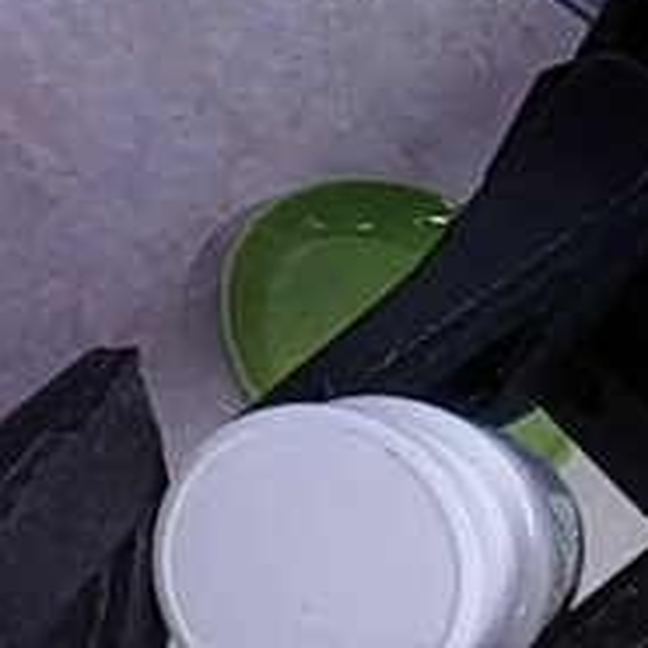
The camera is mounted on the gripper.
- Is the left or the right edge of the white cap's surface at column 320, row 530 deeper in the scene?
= The left edge
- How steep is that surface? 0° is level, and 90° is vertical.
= 47°
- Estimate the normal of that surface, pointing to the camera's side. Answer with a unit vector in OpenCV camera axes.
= x=-0.32, y=-0.05, z=-0.95
